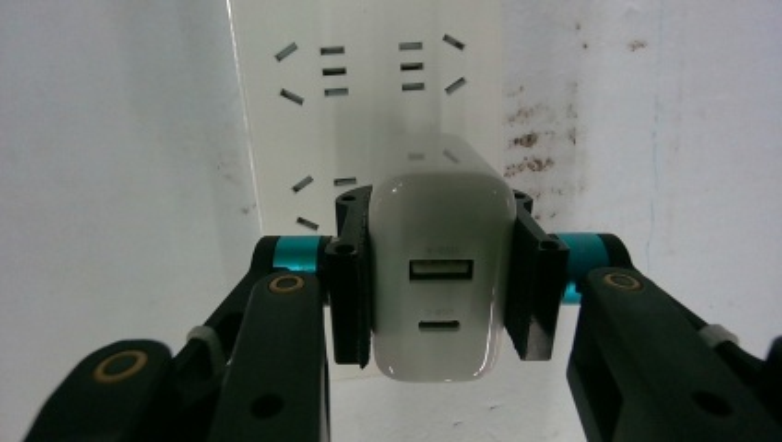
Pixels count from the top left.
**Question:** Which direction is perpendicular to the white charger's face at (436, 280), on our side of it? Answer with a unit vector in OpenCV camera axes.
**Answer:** (0.02, 0.31, -0.95)

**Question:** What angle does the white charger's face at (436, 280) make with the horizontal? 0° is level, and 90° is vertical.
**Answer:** 7°

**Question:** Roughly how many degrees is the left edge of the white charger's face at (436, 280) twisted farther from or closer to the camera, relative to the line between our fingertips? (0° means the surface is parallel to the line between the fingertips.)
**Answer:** 1° closer

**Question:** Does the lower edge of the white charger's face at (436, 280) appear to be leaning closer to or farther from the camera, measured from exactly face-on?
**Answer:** farther

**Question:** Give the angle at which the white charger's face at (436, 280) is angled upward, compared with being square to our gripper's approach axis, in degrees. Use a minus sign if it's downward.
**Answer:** -1

